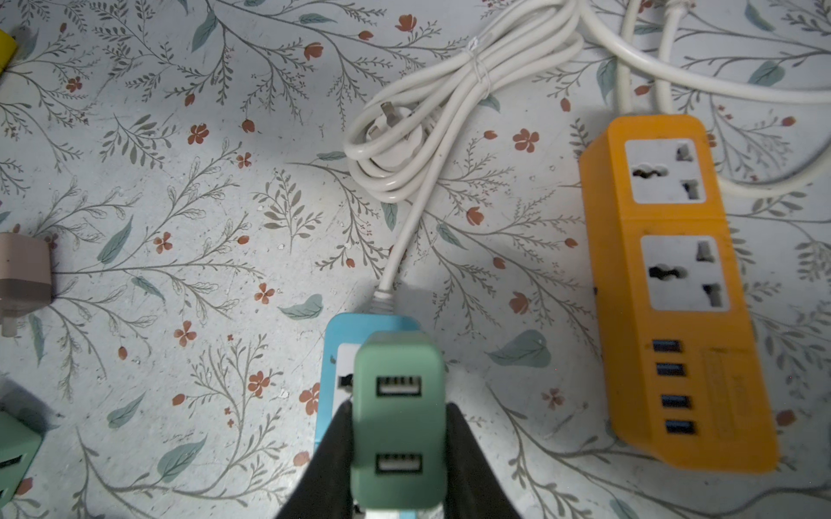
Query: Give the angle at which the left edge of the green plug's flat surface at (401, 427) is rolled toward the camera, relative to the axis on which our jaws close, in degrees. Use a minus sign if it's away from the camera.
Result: -2
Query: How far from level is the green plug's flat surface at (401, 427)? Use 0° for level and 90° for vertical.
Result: 5°.
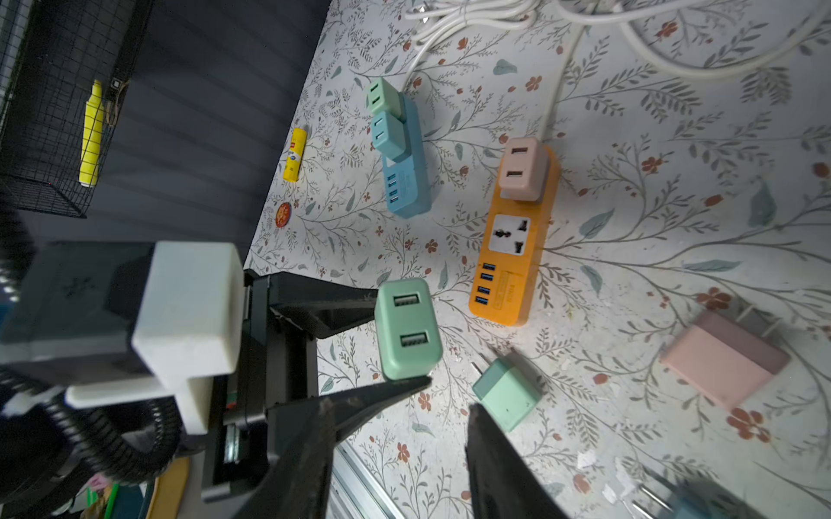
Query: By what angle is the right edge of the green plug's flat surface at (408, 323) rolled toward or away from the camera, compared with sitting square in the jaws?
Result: Away from the camera by 6°.
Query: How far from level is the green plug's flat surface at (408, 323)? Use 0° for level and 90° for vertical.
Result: 46°.
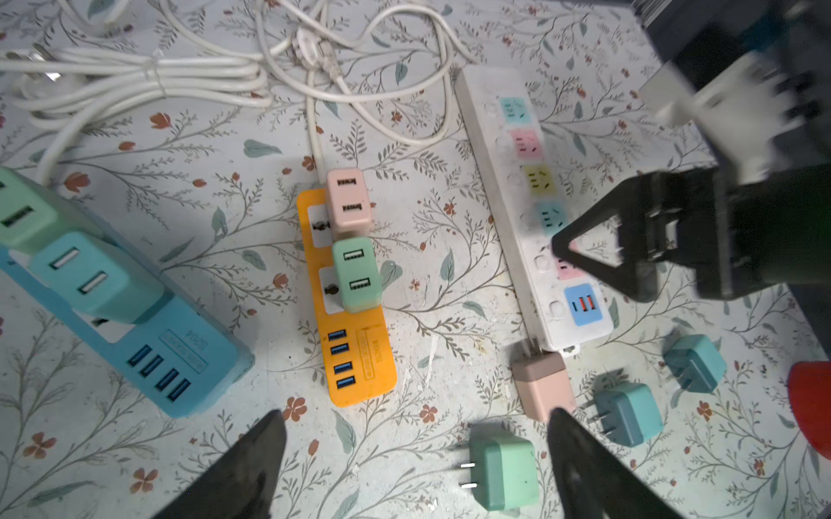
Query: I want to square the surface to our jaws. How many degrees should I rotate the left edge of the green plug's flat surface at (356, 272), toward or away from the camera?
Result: Turn it away from the camera by 9°.
